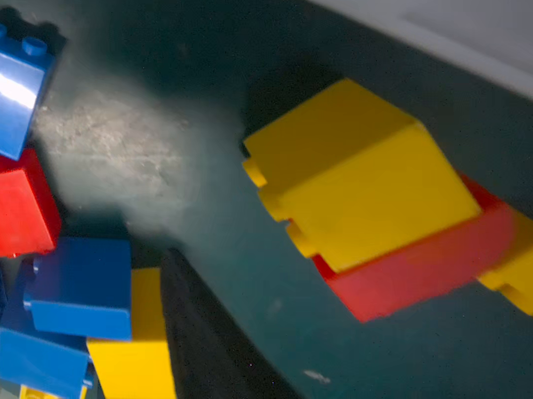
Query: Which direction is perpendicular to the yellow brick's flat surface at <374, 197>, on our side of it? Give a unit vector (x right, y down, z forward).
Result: (0.30, 0.57, -0.76)
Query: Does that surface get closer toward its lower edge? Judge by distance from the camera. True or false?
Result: false
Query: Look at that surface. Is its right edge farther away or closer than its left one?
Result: farther away
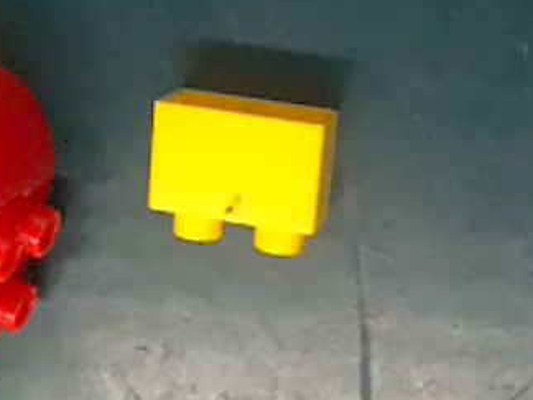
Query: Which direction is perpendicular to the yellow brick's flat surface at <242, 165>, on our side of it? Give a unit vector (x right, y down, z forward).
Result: (-0.21, 0.18, -0.96)
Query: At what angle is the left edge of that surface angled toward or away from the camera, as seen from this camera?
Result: 13 degrees away from the camera
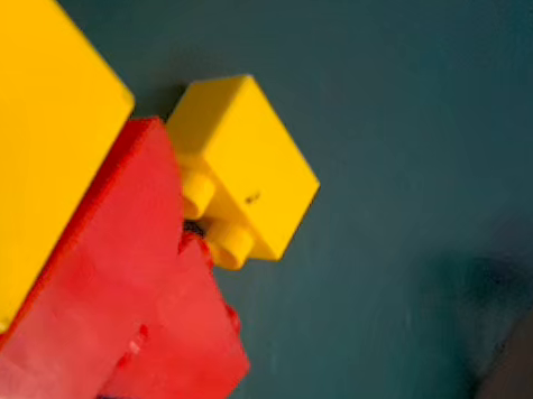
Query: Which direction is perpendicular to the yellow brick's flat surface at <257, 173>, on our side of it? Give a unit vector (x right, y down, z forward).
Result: (0.83, 0.01, -0.56)
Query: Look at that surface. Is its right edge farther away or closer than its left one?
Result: farther away
